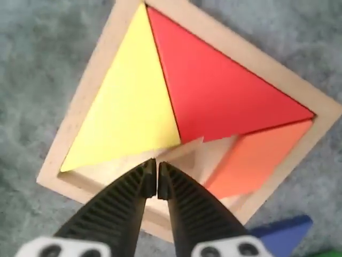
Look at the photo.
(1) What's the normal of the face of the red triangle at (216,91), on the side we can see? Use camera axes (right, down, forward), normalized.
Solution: (0.00, 0.35, -0.94)
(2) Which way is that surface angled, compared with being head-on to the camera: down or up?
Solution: Down.
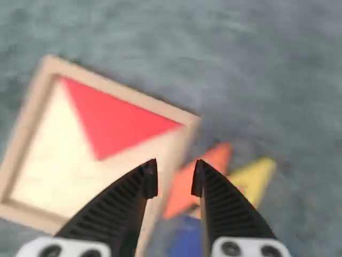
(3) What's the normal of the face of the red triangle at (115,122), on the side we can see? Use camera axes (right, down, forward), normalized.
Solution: (0.08, 0.05, -1.00)
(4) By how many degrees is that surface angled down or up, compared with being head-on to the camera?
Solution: Down by 1°.
